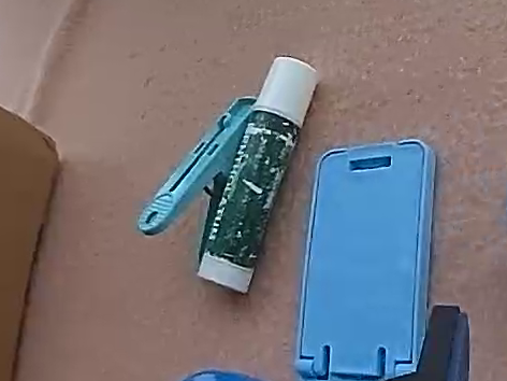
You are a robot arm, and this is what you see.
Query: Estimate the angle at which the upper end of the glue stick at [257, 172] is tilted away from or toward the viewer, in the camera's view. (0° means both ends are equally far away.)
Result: 10 degrees away from the viewer
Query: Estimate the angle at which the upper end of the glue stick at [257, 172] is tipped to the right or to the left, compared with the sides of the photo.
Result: 20 degrees to the right
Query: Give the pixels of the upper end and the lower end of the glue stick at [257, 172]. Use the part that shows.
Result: [299, 60] and [220, 285]
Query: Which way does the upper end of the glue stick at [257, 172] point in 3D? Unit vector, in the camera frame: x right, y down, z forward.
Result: (0.34, -0.93, 0.14)
